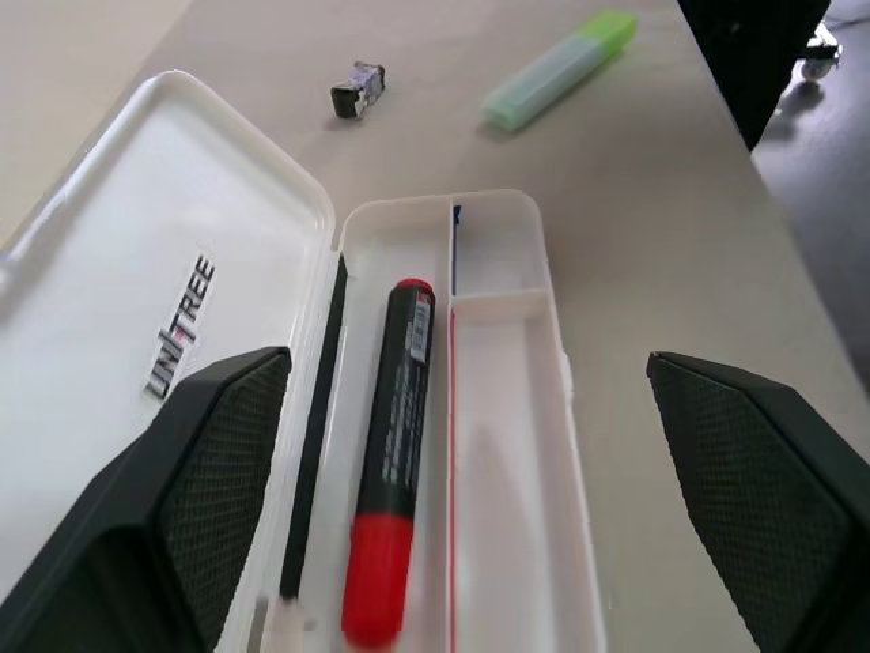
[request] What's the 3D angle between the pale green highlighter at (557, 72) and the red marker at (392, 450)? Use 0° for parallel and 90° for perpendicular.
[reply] 41°
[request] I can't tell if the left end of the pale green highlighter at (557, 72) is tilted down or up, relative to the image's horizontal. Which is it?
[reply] down
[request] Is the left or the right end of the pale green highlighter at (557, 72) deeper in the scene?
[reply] right
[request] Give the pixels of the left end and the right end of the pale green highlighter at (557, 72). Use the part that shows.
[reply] (489, 124) and (634, 13)
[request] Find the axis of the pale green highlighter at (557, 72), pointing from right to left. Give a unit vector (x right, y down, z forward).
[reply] x=-0.71, y=0.64, z=-0.31
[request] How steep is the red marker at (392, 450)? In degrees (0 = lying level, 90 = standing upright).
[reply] 4°
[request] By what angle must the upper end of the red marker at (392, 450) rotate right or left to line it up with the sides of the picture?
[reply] turn it left by 8°
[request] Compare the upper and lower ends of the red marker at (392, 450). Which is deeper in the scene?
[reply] upper
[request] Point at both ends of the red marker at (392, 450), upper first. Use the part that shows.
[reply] (416, 279) and (366, 647)
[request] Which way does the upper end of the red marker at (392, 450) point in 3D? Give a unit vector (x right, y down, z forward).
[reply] x=0.08, y=-0.80, z=0.59
